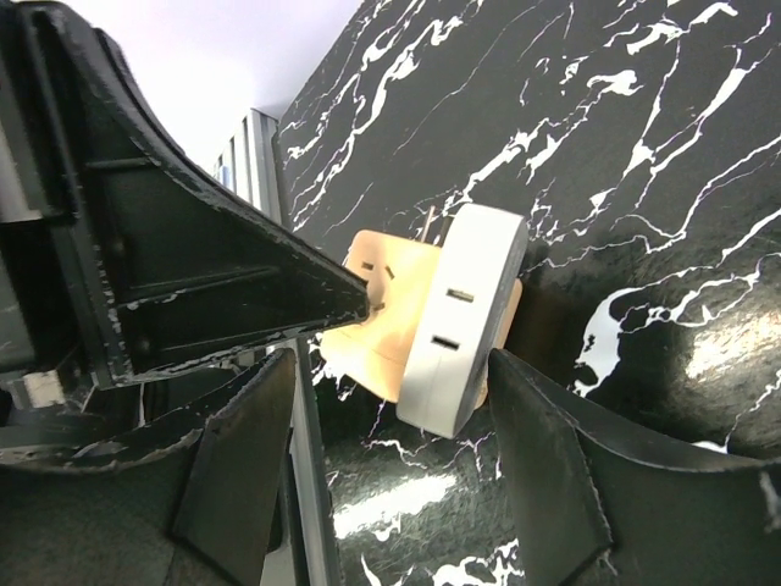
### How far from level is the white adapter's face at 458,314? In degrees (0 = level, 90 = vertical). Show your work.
Normal (right, down, forward): [-0.41, -0.11, -0.91]
Up: [-0.74, -0.21, -0.63]
Result: 26°

